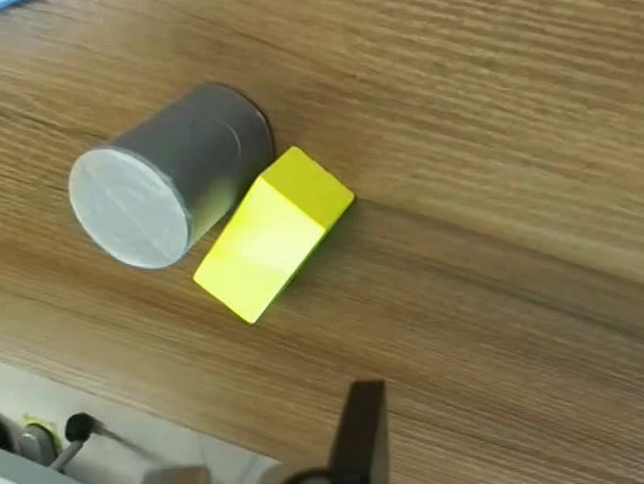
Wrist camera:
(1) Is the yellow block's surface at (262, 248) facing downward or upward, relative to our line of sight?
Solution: Down.
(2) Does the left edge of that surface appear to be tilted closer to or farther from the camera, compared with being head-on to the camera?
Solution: Farther.
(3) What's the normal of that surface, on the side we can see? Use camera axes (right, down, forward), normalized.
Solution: (-0.39, 0.42, -0.82)
